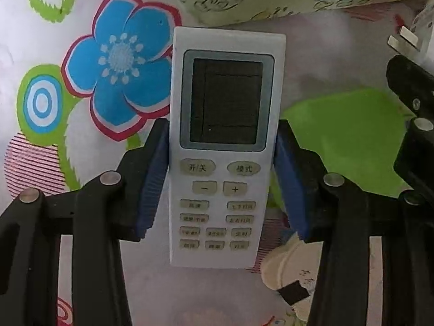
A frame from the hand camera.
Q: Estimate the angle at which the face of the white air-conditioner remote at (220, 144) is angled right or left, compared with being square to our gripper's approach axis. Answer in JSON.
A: {"direction": "none", "degrees": 0}
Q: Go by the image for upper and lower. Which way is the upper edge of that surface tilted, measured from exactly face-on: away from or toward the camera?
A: toward
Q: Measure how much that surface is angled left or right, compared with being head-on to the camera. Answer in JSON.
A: {"direction": "right", "degrees": 1}
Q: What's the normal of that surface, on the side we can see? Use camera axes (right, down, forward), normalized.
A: (0.00, 0.36, -0.93)
